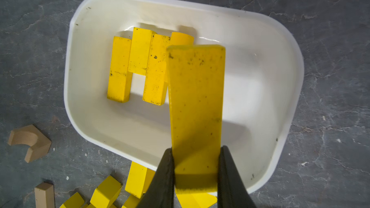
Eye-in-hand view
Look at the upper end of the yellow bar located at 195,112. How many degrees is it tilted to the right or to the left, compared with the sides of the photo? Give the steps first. Ends: upper 193,45; lower 197,193
Result: To the left by 2 deg.
